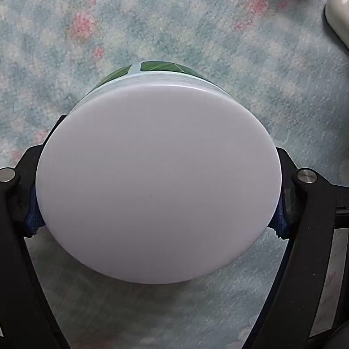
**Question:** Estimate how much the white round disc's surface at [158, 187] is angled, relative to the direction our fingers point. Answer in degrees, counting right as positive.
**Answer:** 2

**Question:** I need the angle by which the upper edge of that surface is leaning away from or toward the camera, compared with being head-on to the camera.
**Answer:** 23° toward

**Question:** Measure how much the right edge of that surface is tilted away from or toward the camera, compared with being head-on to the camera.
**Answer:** 3° away

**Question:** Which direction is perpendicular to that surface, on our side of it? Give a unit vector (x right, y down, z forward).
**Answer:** [0.11, 0.35, -0.93]

